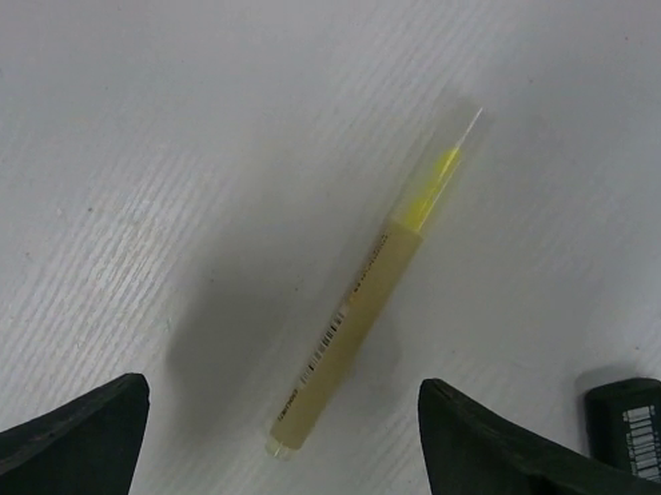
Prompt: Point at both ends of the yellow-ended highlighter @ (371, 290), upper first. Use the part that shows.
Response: (477, 108) and (274, 456)

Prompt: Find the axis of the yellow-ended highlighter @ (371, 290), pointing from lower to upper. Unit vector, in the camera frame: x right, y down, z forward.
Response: [0.49, -0.87, -0.02]

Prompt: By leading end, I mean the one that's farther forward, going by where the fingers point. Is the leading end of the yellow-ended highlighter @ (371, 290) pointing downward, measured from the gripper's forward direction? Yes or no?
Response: No

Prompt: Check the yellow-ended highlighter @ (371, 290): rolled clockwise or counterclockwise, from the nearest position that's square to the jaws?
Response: CW

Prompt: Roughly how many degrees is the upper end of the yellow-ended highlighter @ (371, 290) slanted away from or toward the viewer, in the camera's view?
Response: 3° toward

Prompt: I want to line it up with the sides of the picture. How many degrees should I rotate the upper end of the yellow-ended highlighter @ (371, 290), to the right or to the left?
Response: Turn it 30° left

